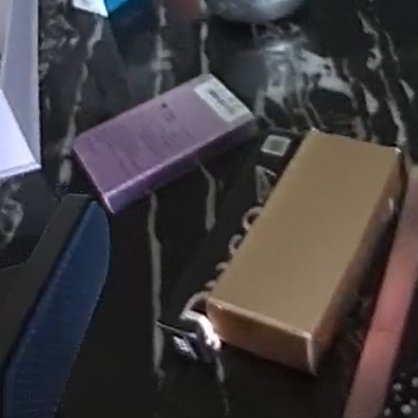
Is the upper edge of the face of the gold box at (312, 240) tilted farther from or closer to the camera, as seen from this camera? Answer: Farther
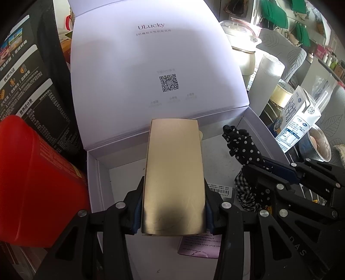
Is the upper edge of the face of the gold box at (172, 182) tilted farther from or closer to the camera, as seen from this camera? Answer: Farther
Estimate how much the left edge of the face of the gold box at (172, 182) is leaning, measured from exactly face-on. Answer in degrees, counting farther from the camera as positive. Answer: -1
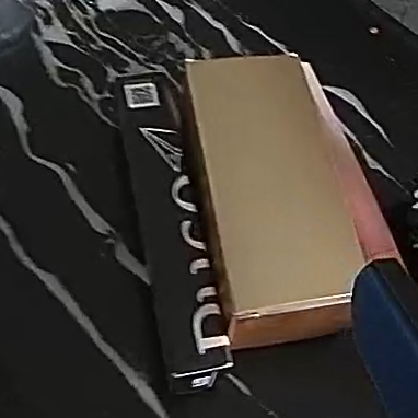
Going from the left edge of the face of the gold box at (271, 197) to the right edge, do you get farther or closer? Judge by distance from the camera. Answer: Farther
